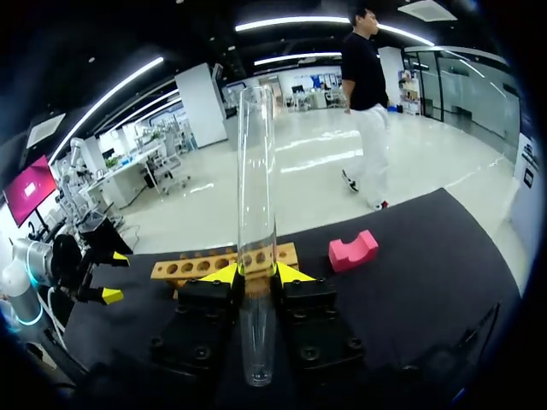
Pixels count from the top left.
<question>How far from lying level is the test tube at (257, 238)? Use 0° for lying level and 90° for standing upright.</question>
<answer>49°</answer>
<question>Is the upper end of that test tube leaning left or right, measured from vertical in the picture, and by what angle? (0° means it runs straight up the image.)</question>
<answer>left by 1°</answer>
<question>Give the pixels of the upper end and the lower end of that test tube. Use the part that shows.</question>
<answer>(257, 86) and (260, 386)</answer>
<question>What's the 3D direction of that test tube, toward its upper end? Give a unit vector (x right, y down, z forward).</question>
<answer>(-0.01, -1.00, 0.08)</answer>
